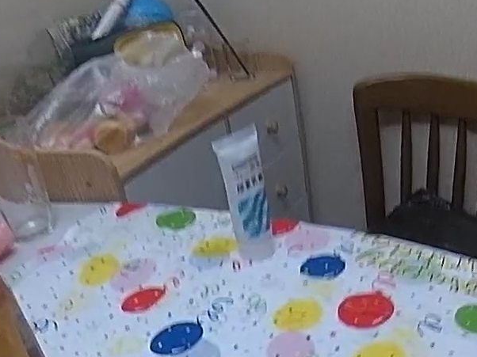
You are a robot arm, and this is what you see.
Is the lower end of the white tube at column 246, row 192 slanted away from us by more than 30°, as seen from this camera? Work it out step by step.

Ends: lower column 258, row 259; upper column 232, row 127
Axis, upper to lower (right, down, forward): [0.17, 0.94, 0.29]
Result: No.

